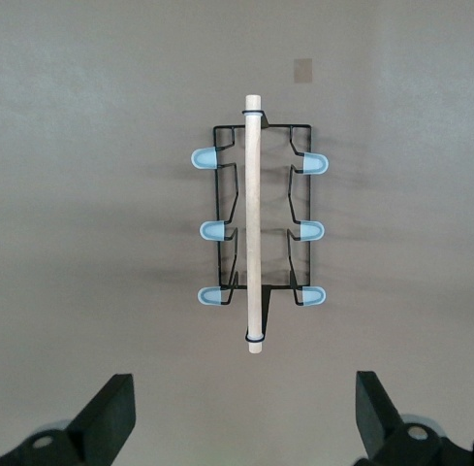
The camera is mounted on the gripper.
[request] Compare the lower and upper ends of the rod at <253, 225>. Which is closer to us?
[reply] upper
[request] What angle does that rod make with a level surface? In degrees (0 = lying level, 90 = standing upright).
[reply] 1 deg
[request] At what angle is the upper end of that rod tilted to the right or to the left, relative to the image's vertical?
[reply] 0 deg
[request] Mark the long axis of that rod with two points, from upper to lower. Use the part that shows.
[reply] <252, 95> and <254, 352>
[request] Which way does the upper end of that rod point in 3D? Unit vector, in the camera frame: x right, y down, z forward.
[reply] [-0.02, -0.98, -0.22]
